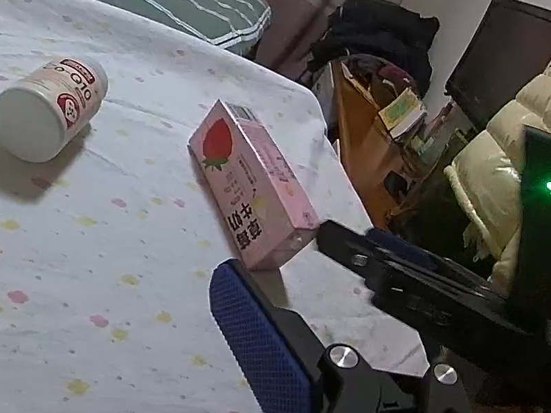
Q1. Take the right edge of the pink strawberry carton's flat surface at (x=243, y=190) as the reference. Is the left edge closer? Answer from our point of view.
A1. no

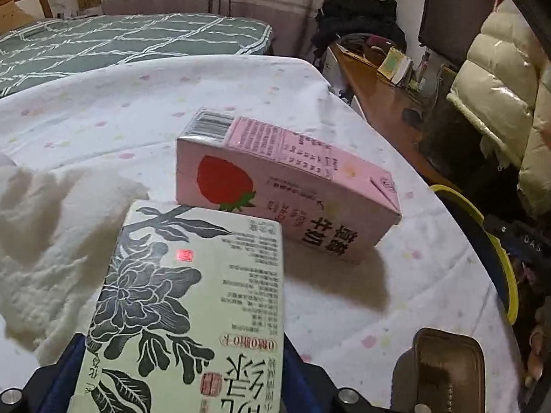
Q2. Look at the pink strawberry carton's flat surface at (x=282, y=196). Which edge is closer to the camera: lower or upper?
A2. the upper edge

